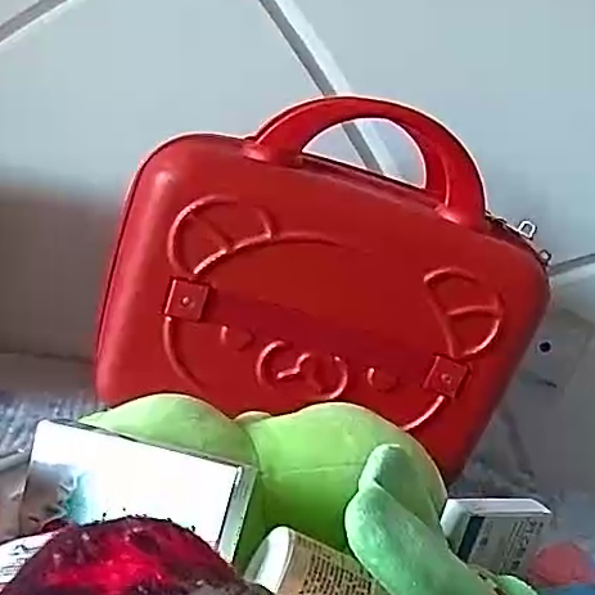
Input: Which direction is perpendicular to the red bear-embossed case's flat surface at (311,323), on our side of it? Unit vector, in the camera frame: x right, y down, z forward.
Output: [0.02, 0.24, -0.97]
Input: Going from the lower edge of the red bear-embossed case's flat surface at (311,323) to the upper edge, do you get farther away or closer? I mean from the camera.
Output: closer
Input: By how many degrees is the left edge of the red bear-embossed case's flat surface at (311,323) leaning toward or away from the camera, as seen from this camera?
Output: toward by 2 degrees
